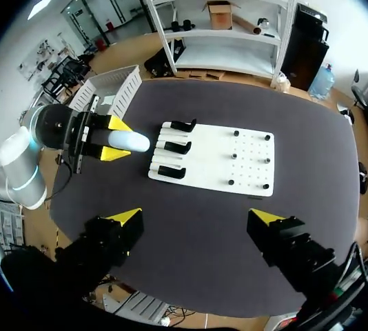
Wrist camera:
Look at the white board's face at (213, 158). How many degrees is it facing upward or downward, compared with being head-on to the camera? Up by 19°.
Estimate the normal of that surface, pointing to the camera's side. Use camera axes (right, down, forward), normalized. [-0.22, -0.28, -0.93]
